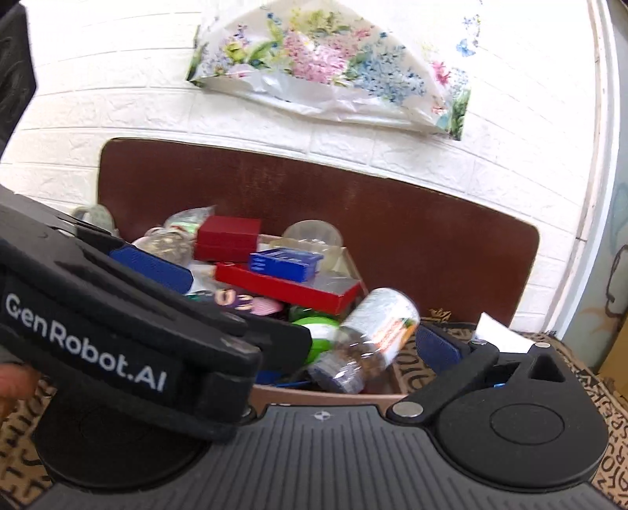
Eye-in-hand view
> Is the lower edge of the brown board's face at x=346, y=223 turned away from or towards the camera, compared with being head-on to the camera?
away
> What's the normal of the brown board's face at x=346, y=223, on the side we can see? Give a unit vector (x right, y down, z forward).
x=0.03, y=0.30, z=-0.95
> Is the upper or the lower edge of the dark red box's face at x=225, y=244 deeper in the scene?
lower
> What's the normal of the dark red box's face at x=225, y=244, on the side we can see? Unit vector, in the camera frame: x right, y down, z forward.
x=0.12, y=0.25, z=-0.96
